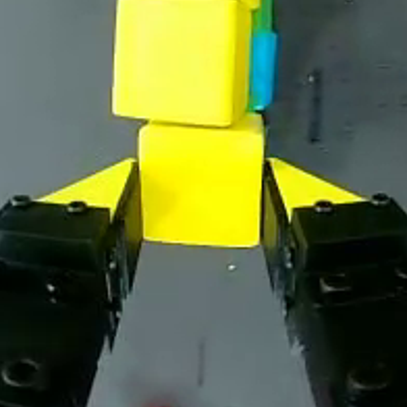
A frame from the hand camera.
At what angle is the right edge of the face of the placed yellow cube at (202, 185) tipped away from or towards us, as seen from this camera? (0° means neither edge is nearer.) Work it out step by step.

Normal (right, down, forward): (-0.05, 0.41, -0.91)
Result: towards us by 3°

